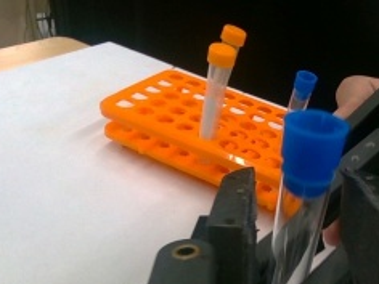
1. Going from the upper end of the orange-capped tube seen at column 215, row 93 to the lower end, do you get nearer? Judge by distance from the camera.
No
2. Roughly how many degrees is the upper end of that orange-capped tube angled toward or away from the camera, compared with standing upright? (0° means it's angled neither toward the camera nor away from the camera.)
Toward by 3 degrees
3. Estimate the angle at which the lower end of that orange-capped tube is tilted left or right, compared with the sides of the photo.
Left by 11 degrees
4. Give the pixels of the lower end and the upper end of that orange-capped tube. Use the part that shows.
column 205, row 139 and column 225, row 44
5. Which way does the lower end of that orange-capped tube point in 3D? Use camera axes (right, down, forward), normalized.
(-0.14, 0.80, 0.59)
